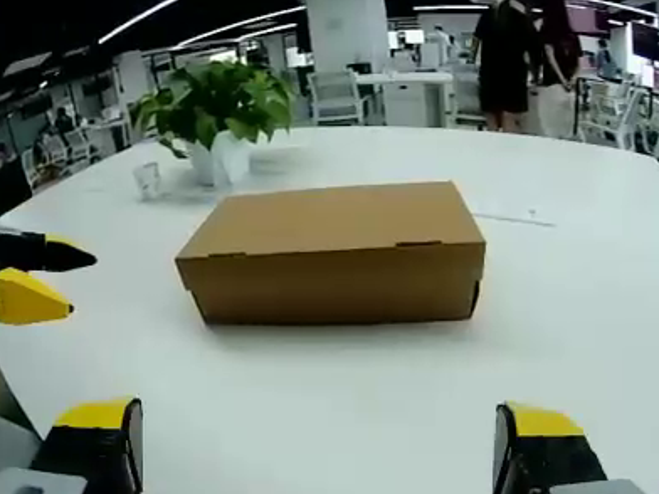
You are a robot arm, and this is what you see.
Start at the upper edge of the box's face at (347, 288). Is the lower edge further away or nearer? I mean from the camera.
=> further away
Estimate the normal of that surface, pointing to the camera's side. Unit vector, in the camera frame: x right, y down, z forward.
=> x=-0.10, y=0.53, z=-0.84
